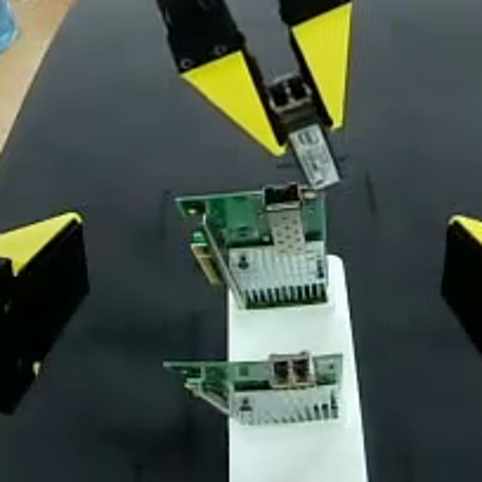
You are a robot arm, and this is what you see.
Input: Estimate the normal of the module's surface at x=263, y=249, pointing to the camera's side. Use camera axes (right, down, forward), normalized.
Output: [-0.03, 0.83, -0.56]
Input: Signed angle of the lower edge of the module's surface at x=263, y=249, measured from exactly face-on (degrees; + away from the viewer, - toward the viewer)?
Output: 57
